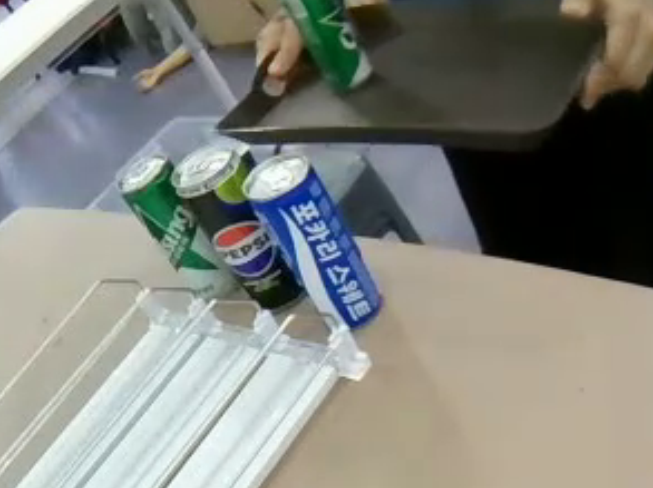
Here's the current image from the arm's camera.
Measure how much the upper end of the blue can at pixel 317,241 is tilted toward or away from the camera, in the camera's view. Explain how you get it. Ends: upper 265,161; lower 365,323
Axis, lower to upper (right, down, forward): [-0.46, -0.76, -0.45]
Result: toward the camera by 27 degrees
